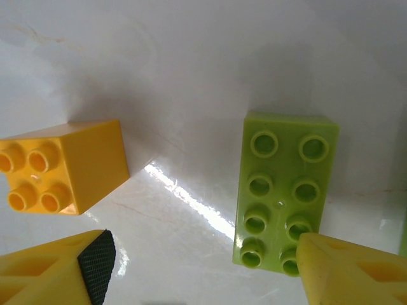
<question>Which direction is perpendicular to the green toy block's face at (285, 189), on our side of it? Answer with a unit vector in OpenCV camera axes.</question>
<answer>(-0.23, 0.28, -0.93)</answer>
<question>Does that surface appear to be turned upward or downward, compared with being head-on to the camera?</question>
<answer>Down</answer>
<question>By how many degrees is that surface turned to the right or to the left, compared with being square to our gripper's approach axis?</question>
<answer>Left by 13°</answer>
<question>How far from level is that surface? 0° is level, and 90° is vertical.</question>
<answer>1°</answer>
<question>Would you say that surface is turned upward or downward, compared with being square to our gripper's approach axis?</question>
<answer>Up</answer>
